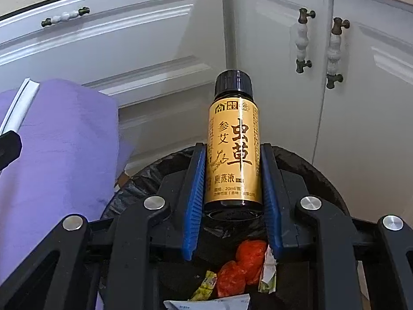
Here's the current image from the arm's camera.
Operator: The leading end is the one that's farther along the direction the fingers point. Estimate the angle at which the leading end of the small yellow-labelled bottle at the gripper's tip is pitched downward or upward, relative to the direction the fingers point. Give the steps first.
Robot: Ends: upper (232,70); lower (234,221)
Axis, lower to upper (right, down, forward): [0.04, -0.89, 0.45]
Fingers: [0.09, -0.49, 0.87]
Result: 34° upward
